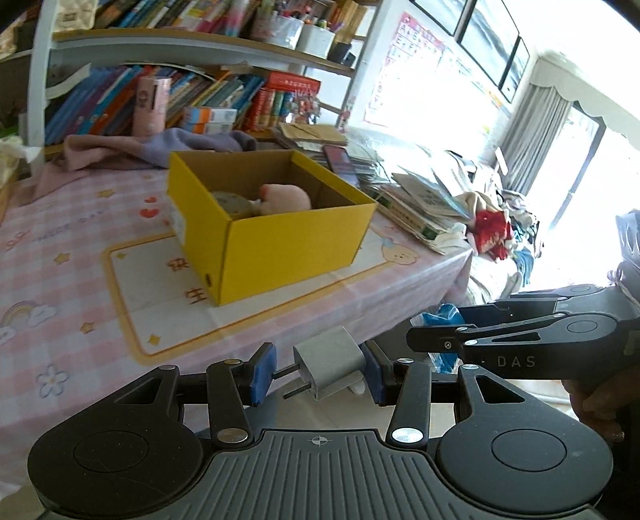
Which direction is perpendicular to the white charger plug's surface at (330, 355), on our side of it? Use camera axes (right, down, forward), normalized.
(-0.09, -0.77, -0.63)
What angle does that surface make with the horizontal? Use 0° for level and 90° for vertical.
23°
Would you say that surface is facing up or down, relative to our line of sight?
up
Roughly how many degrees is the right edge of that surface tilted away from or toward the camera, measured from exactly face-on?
toward by 4°
